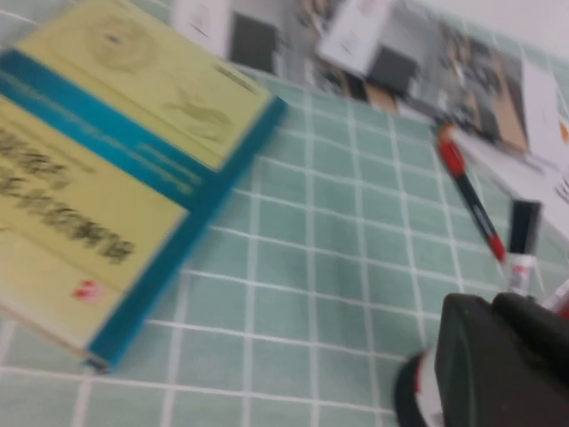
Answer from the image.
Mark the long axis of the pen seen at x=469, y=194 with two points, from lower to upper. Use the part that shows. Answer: x=503, y=261 and x=437, y=129
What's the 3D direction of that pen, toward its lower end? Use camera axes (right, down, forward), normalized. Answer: x=0.27, y=0.86, z=-0.43
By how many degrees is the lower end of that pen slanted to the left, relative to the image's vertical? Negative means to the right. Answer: -26
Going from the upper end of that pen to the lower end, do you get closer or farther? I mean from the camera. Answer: closer
